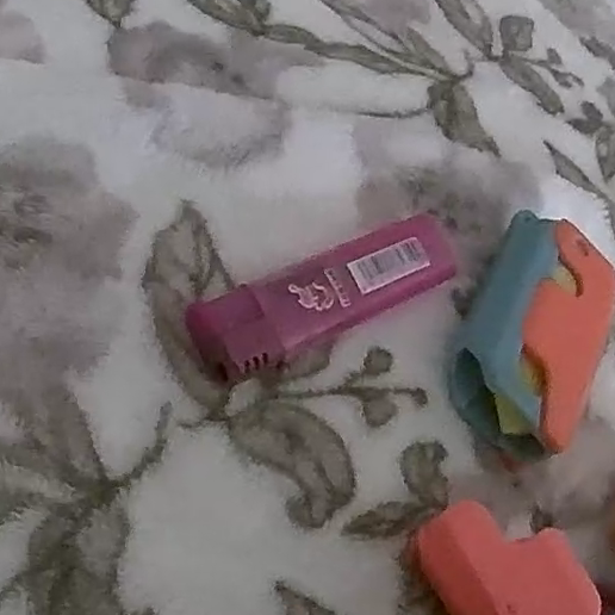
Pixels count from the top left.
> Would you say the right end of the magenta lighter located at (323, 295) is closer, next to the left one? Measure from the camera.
nope
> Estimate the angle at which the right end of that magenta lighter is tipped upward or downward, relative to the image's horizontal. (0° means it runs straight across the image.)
25 degrees upward
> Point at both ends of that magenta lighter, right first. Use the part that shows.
(447, 237) and (198, 352)
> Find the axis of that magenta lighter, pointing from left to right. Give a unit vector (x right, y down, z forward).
x=0.75, y=-0.35, z=0.57
